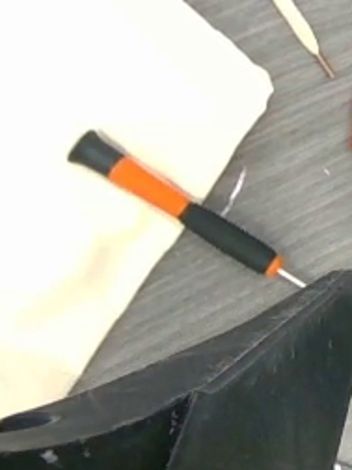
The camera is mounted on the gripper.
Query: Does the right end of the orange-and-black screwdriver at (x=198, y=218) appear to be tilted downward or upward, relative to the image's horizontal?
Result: Down
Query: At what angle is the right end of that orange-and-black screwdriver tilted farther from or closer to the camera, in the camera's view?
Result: 8 degrees closer
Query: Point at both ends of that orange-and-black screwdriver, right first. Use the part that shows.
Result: (x=304, y=285) and (x=78, y=142)
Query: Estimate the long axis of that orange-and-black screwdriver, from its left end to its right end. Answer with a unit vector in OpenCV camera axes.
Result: x=0.81, y=0.57, z=-0.14
